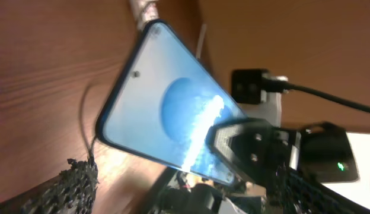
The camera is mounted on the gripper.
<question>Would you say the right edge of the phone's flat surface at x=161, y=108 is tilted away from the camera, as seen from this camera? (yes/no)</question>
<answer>Yes.</answer>
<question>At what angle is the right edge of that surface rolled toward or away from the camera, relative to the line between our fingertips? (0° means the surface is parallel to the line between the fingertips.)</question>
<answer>49 deg away.</answer>
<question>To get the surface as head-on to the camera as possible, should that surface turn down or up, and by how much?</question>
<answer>Turn it 9 deg up.</answer>
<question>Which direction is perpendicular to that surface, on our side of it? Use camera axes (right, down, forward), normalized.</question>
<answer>[0.74, 0.11, -0.66]</answer>
